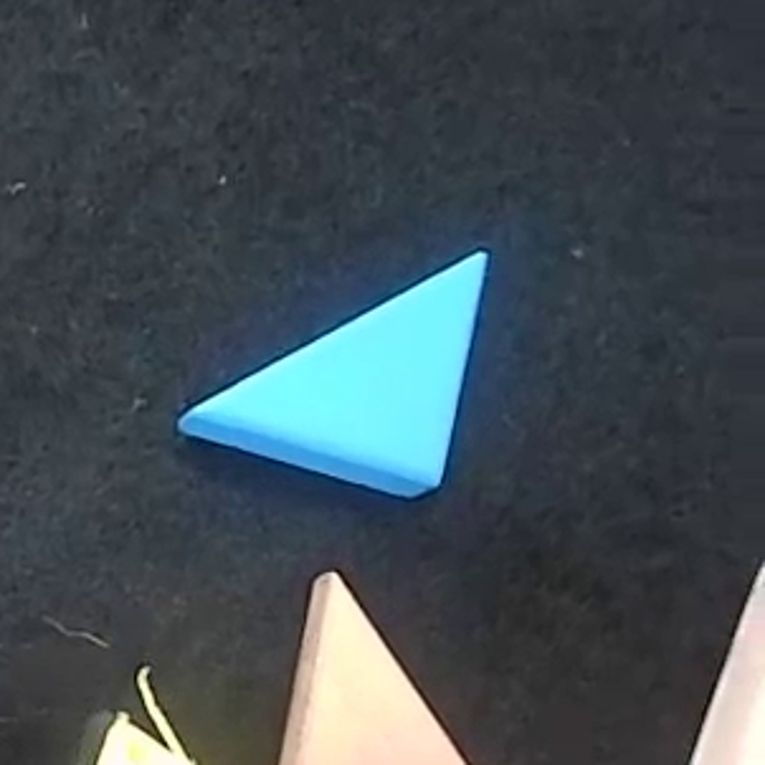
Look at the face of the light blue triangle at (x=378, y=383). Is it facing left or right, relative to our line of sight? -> Right
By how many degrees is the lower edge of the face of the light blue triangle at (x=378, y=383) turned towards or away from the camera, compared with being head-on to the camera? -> 22 degrees towards
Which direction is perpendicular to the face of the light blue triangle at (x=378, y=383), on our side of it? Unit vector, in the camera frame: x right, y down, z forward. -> (0.35, -0.36, -0.87)
